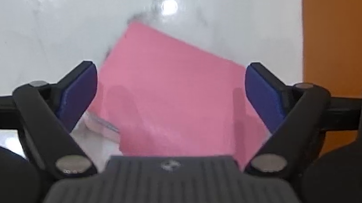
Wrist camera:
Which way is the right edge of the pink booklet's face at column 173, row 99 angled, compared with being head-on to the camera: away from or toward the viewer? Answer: Away from the viewer.
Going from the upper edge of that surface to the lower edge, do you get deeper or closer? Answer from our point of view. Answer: Closer.
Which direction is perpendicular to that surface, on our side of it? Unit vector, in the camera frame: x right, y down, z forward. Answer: [0.15, -0.34, -0.93]
